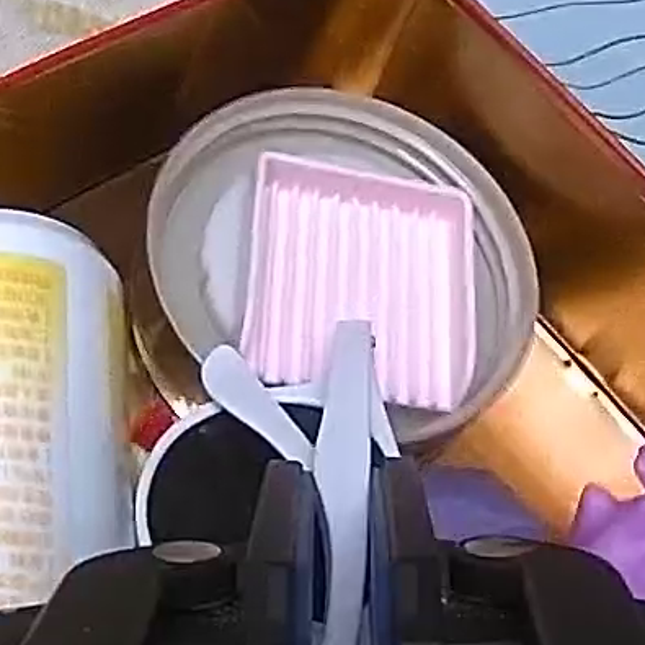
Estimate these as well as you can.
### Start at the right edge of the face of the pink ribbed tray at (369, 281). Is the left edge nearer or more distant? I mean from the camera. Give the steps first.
Normal (right, down, forward): (0.23, -0.49, -0.84)
Result: Nearer

